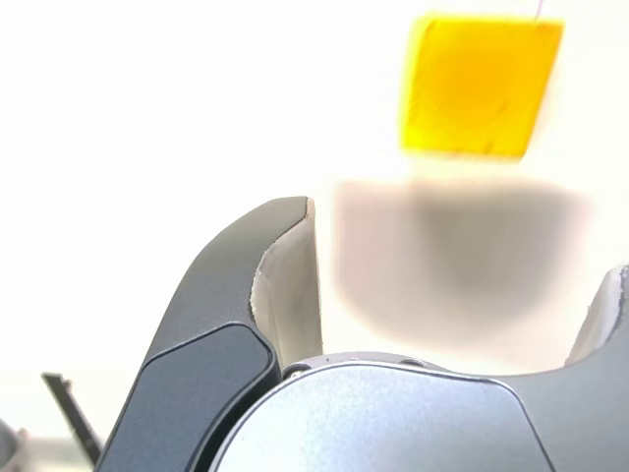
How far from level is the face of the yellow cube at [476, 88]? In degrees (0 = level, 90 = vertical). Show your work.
Normal (right, down, forward): [-0.19, 0.45, -0.87]
Up: [-0.15, 0.46, -0.88]
Result: 2 degrees.
